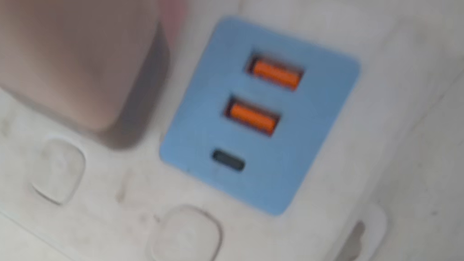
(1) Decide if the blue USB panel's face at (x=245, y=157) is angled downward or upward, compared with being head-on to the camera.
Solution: up
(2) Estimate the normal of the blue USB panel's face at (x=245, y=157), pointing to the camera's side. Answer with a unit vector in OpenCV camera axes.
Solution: [0.01, -0.42, -0.91]
